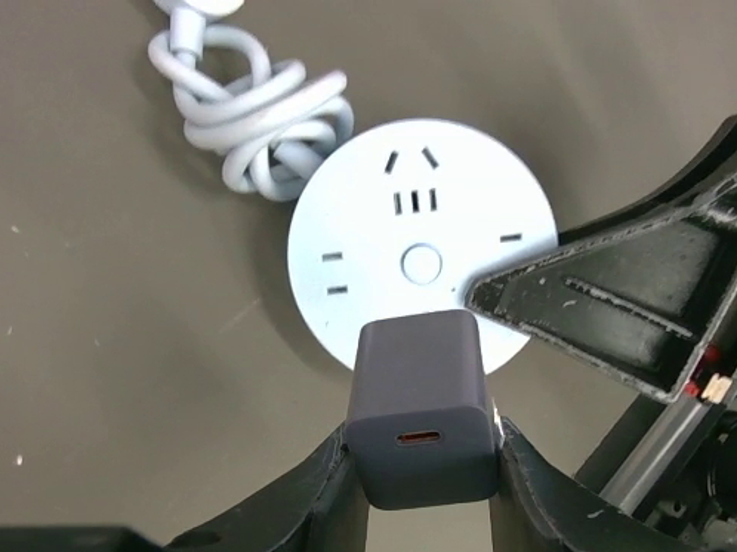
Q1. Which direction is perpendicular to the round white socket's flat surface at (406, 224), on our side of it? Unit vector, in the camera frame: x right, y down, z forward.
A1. x=-0.13, y=0.16, z=-0.98

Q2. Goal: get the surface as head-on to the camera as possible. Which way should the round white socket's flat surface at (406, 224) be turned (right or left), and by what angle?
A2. Turn it 4 deg right

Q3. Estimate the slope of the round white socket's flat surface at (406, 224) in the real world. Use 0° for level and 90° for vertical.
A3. 32 deg

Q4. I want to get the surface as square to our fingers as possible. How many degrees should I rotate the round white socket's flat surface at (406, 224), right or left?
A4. Turn it 1 deg right

